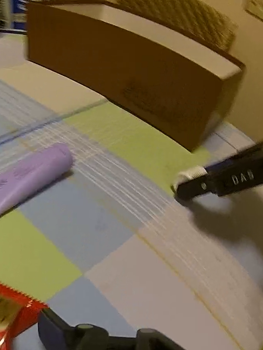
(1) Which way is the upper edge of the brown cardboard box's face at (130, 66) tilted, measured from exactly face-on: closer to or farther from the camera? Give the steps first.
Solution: Normal (right, down, forward): x=-0.55, y=0.41, z=-0.73
Result: Closer to the camera
